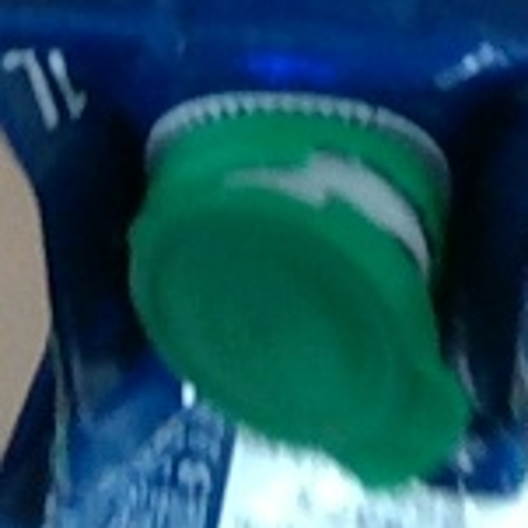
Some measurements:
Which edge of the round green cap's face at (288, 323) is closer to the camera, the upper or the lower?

The upper edge.

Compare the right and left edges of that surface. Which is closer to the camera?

The right edge.

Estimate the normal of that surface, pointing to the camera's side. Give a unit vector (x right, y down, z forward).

(-0.29, 0.65, -0.71)

